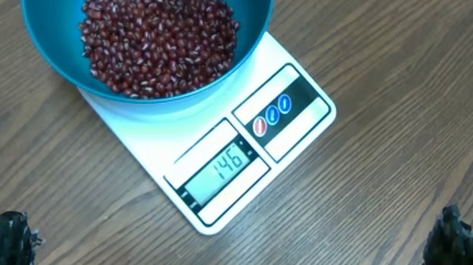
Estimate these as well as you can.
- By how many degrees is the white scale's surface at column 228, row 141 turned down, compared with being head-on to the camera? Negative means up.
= -6
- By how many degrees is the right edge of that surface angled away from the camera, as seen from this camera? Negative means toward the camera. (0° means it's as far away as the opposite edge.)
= 8
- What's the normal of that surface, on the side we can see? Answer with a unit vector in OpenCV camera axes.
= [0.16, -0.12, -0.98]
